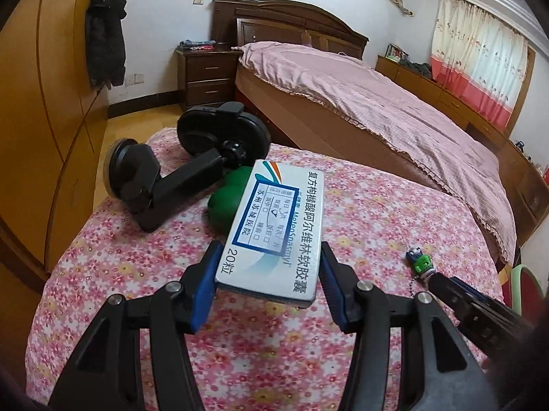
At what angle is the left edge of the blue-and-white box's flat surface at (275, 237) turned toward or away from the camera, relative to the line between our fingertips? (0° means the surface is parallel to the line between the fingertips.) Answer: Toward the camera by 3 degrees.
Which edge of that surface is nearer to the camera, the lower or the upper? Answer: The lower edge.
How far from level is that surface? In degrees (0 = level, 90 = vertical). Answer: 9 degrees.
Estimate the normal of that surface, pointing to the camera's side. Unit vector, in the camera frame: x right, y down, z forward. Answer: [0.08, -0.58, -0.81]
